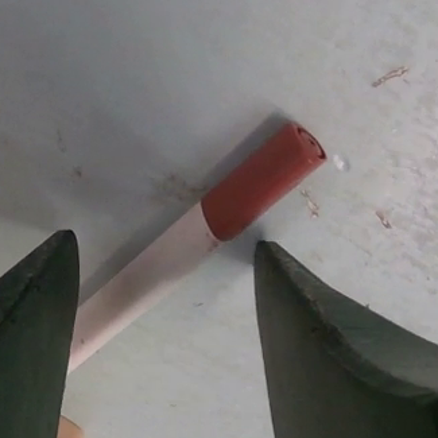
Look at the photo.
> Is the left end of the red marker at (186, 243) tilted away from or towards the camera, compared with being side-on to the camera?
Away.
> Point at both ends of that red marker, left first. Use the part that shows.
(56, 353) and (313, 136)
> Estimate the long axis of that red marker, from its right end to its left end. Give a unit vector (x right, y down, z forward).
[-0.68, 0.57, 0.47]
